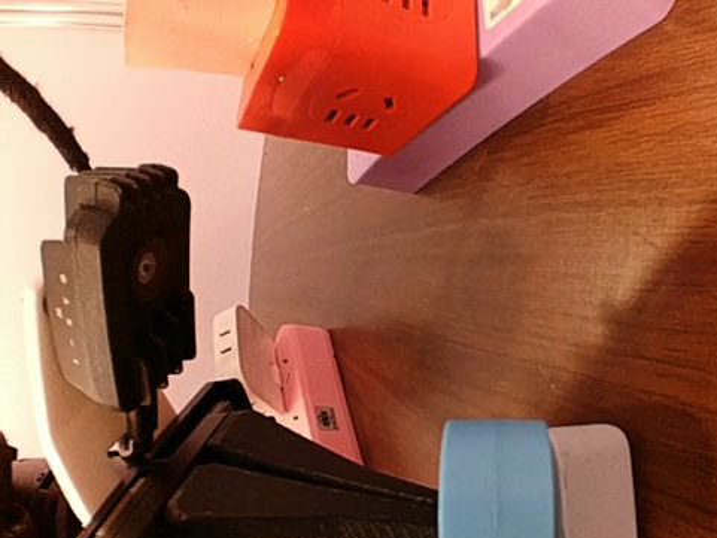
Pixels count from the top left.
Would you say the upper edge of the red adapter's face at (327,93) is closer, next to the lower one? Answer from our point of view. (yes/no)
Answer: yes
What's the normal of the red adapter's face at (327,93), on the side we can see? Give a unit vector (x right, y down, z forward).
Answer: (-0.01, 0.97, -0.24)
